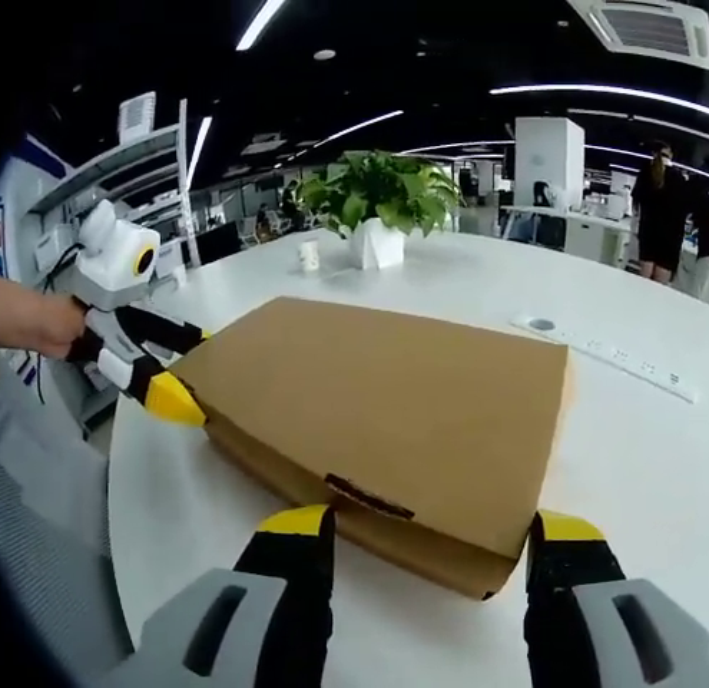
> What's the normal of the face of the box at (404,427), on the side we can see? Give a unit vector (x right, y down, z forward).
(-0.17, -0.86, -0.48)
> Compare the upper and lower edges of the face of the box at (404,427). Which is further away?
upper
